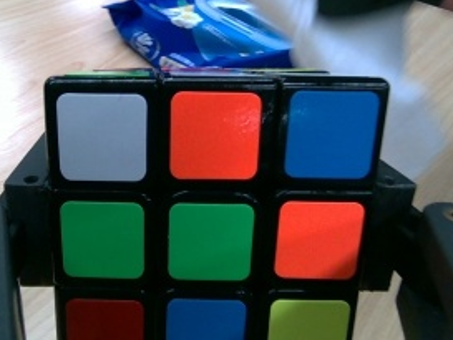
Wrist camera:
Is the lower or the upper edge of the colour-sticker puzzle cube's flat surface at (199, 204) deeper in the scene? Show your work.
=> Normal (right, down, forward): [0.15, 0.25, -0.96]
Result: The lower edge
